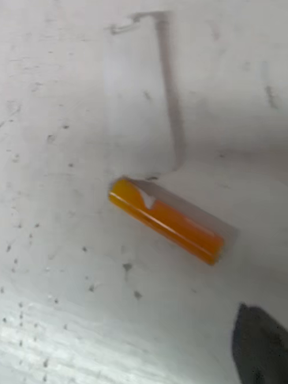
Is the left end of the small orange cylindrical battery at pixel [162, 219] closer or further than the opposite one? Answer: Further
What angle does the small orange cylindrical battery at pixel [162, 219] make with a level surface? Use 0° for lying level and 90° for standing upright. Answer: 1 deg
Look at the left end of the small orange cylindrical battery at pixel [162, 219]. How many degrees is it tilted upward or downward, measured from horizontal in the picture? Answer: Upward by 31 deg
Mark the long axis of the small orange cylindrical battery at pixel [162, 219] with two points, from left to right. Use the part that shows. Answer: [111, 187] and [220, 254]
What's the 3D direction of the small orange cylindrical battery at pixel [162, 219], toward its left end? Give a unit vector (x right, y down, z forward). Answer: x=-0.85, y=-0.46, z=0.24
